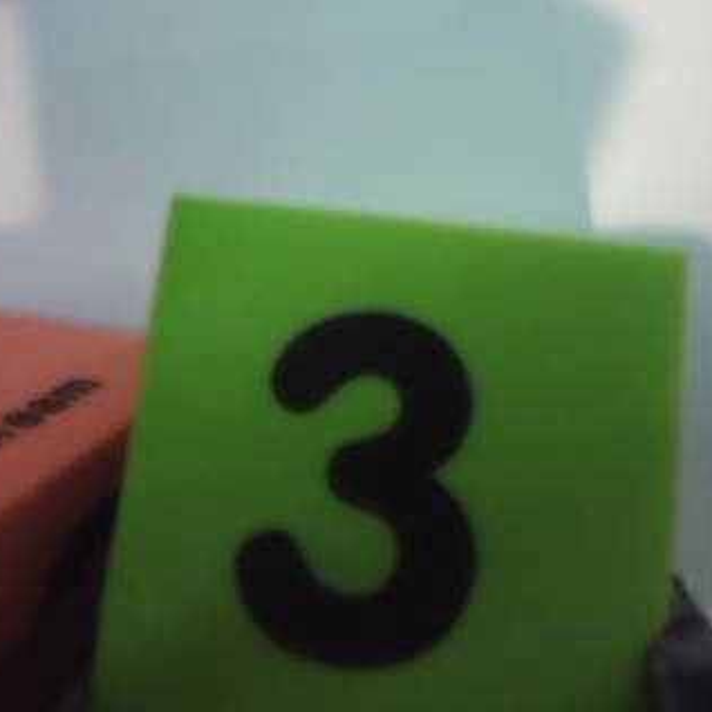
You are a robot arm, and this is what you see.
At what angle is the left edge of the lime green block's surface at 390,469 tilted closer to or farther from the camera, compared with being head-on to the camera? 3 deg farther
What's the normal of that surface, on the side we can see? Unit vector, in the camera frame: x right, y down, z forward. x=-0.09, y=-0.08, z=-0.99
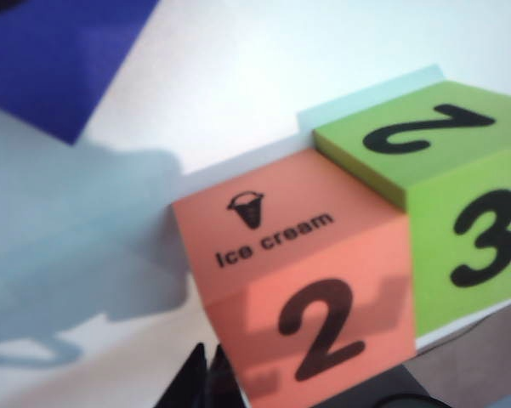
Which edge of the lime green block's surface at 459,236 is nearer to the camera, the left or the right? Left
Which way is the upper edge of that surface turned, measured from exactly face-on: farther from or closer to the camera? Closer
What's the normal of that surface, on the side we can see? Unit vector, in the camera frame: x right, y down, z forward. x=0.27, y=0.44, z=-0.85
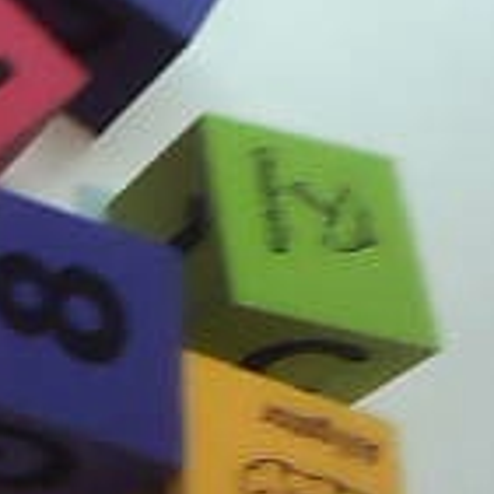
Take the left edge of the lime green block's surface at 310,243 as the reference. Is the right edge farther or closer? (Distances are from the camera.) Farther
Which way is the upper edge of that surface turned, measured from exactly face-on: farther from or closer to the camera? Farther
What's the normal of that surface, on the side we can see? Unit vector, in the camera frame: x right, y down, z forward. x=0.53, y=-0.45, z=-0.72
